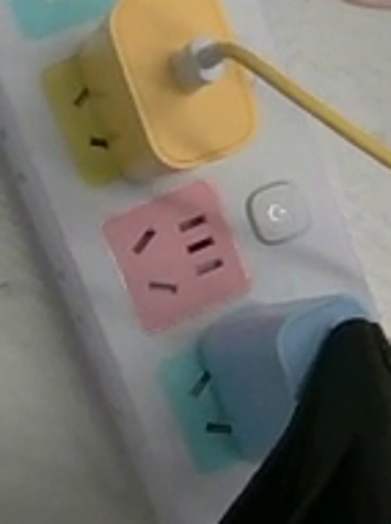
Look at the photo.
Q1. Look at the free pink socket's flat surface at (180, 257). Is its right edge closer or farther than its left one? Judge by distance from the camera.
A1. farther

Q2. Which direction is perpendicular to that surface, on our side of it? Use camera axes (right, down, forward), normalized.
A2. x=0.20, y=-0.02, z=-0.98

